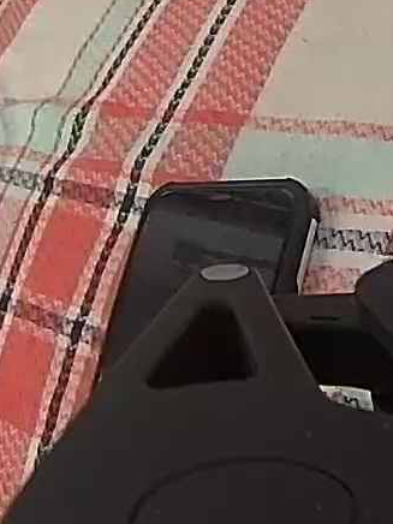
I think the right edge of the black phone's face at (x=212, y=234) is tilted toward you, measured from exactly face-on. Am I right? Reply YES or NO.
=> YES
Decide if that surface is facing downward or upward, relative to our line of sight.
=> Up
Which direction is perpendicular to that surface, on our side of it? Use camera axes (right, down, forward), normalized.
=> [-0.58, -0.50, -0.65]
